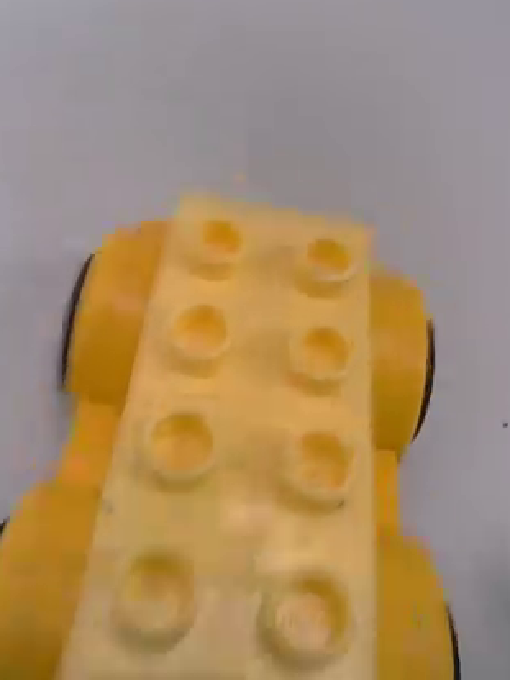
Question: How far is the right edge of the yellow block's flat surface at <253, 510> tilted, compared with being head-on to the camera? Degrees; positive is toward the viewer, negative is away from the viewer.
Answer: -7

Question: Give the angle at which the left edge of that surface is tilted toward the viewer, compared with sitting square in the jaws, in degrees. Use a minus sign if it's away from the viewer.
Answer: 7

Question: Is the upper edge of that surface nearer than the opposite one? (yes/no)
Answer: No.

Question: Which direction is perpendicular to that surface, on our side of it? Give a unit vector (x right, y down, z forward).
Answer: (0.11, -0.54, -0.83)

